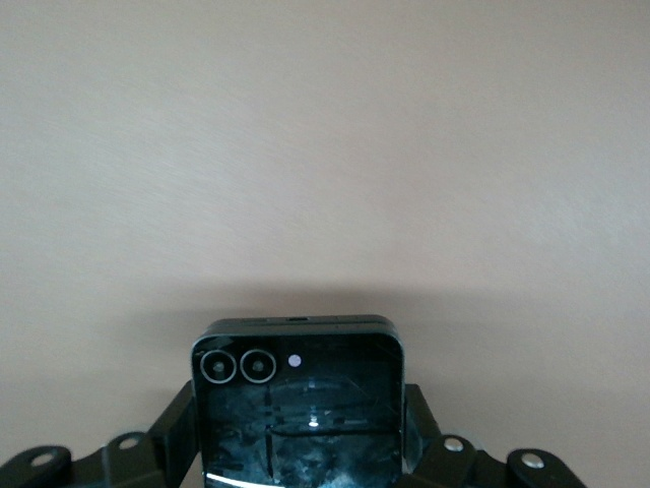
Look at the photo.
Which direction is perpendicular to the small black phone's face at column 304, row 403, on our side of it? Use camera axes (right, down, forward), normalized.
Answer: (0.00, 0.05, -1.00)
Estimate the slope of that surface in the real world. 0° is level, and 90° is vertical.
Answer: 6°
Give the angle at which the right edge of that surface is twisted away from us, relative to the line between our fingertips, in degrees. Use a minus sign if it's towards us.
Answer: 1
